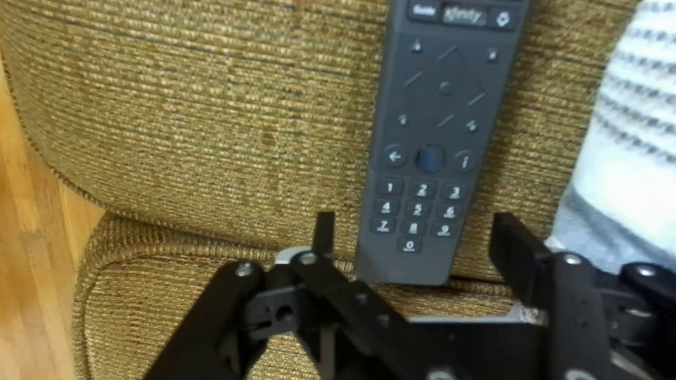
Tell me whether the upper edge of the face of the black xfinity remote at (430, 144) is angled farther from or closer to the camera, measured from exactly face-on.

closer

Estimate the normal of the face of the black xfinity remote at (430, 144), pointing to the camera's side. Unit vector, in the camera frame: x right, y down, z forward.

(-0.02, 0.49, -0.87)

